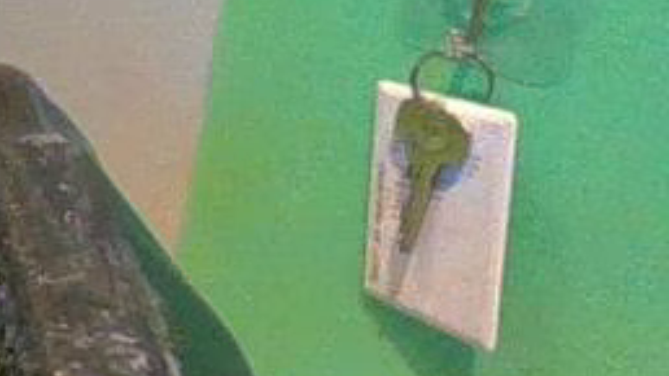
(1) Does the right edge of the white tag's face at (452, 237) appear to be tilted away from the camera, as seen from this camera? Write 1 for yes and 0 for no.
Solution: 0
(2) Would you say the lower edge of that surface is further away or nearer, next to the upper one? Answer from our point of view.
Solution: Further away.
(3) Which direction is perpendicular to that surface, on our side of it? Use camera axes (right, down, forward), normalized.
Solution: x=-0.64, y=0.22, z=-0.74
